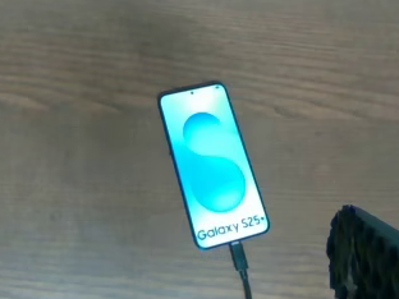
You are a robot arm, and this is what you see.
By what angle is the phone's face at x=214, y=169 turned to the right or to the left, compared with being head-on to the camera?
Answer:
12° to the right.
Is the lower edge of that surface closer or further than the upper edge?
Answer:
Closer.
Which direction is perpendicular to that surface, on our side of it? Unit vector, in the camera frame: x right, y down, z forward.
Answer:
(0.17, -0.22, -0.96)
